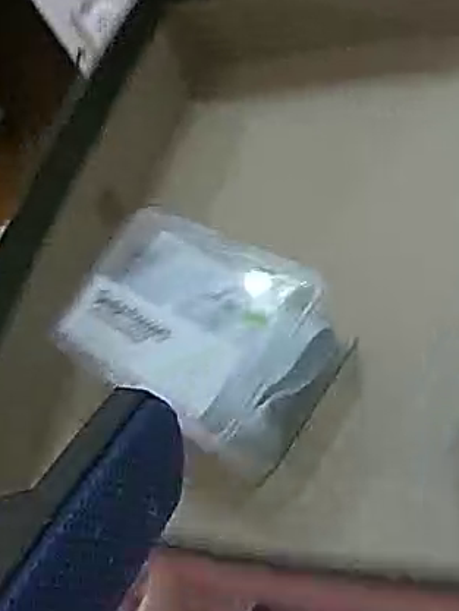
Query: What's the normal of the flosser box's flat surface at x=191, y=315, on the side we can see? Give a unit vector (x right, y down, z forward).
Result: [-0.42, -0.57, -0.71]
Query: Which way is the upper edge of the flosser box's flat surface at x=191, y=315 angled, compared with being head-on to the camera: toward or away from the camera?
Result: away from the camera
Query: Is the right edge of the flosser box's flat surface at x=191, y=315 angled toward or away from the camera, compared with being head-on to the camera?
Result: toward the camera
